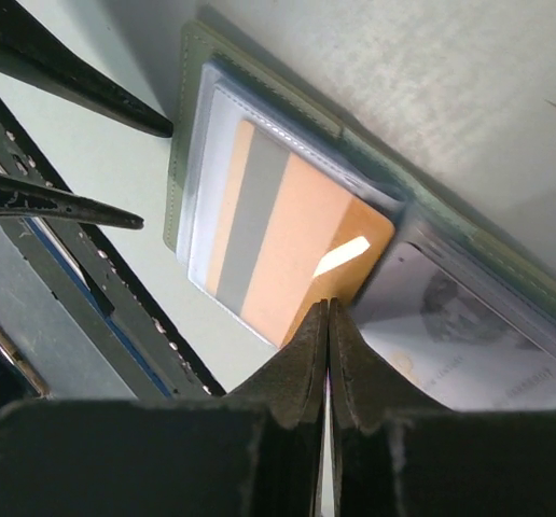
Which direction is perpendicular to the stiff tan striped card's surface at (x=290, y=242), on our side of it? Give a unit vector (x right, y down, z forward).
[-0.64, 0.46, -0.62]

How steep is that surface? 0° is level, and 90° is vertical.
2 degrees

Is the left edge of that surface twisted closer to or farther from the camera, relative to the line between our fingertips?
farther

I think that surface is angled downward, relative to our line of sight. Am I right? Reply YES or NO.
YES

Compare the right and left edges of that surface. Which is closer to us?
right

